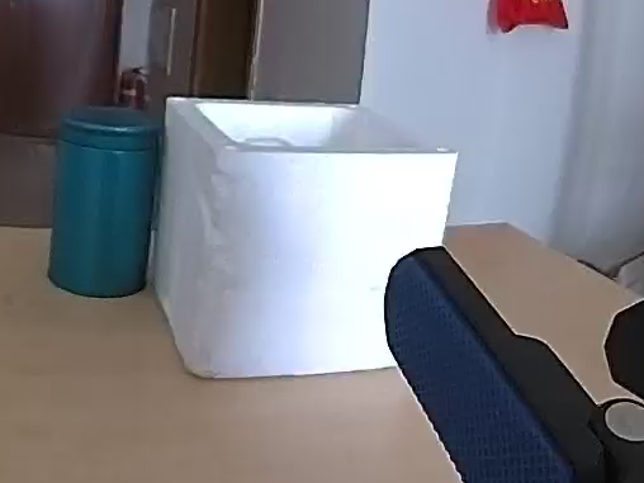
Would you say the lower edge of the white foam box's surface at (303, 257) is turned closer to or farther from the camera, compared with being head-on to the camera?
farther
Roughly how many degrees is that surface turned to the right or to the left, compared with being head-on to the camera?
21 degrees right
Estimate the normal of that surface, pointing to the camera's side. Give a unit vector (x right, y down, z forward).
x=0.36, y=0.35, z=-0.87
